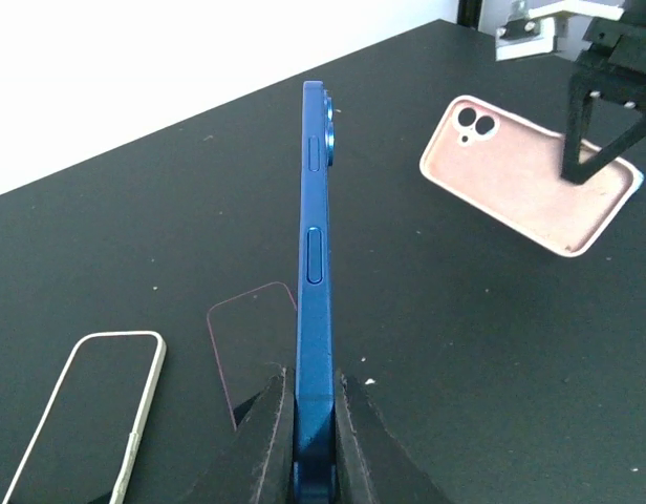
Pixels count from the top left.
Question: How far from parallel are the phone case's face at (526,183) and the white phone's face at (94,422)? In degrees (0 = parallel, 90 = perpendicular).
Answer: 61°

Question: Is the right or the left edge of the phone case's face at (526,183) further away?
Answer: left

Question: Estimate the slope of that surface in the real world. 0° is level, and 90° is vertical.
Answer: 60°

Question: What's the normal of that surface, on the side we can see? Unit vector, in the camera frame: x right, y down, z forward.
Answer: [-0.63, 0.19, -0.76]

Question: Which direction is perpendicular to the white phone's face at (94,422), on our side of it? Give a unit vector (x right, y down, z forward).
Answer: [-0.10, -0.68, -0.73]

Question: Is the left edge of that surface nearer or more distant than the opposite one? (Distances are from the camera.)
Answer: more distant

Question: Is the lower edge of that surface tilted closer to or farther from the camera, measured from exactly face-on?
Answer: closer

